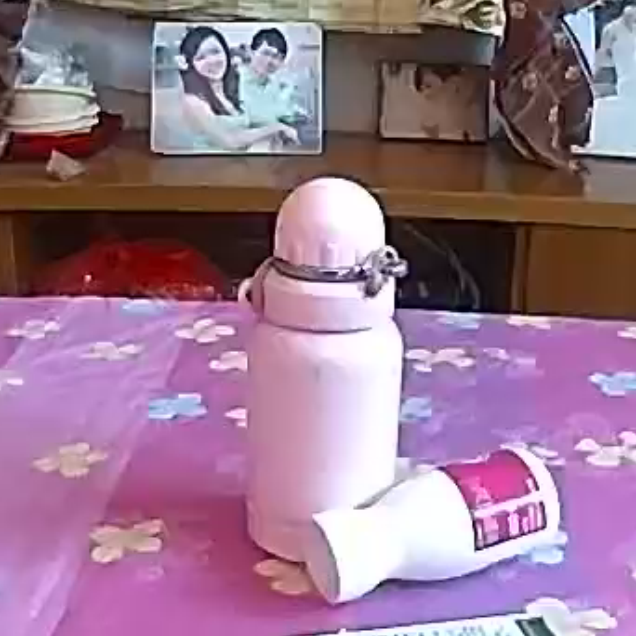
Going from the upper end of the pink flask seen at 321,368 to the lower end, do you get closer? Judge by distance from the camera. no
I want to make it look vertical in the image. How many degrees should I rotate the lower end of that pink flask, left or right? turn it right by 4°
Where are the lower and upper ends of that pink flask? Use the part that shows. 307,560 and 336,177
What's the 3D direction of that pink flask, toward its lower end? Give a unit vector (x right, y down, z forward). [-0.07, 0.97, 0.21]
